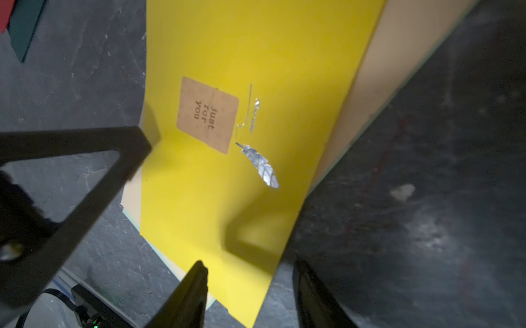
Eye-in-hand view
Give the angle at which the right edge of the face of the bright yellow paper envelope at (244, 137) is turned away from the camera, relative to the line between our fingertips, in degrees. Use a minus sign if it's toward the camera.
-26
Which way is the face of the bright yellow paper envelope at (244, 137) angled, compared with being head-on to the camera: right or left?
left
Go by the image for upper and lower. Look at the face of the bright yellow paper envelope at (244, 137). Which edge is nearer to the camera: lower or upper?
the upper edge
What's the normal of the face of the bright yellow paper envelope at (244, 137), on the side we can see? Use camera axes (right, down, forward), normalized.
x=-0.40, y=0.25, z=-0.88
